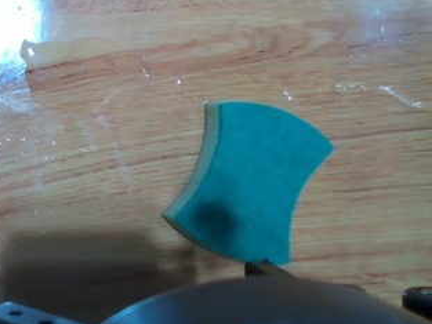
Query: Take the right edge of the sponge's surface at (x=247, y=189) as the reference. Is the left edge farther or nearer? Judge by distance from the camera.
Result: Nearer.
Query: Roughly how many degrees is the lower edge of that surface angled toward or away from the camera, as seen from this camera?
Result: 8° away.
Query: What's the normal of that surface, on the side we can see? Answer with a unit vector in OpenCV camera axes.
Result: [0.20, 0.10, -0.97]
